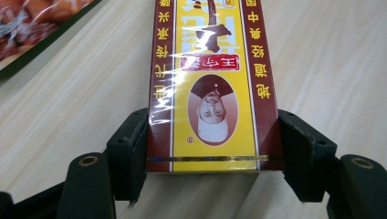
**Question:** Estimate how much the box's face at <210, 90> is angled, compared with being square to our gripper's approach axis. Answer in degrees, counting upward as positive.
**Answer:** 37

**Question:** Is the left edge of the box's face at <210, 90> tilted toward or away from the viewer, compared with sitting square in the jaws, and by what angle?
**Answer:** away by 1 degree

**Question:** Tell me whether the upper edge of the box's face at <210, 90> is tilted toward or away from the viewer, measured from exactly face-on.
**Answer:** away

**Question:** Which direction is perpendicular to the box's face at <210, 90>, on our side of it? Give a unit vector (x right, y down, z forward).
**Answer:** [-0.01, -0.34, -0.94]

